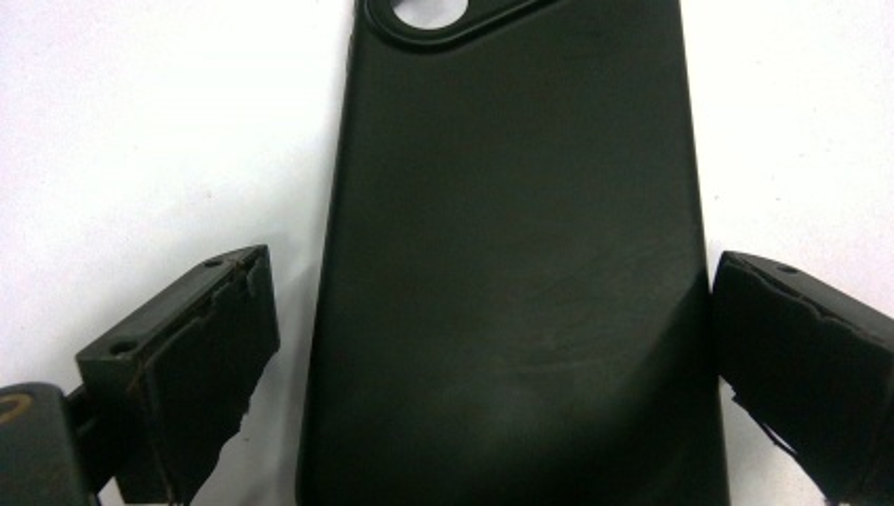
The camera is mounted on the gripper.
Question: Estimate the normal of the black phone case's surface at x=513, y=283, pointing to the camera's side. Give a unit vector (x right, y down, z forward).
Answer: x=0.01, y=-0.23, z=-0.97

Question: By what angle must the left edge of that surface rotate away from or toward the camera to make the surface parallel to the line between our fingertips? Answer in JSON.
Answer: {"turn": "away", "degrees": 1}

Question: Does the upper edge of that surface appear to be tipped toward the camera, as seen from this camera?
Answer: No

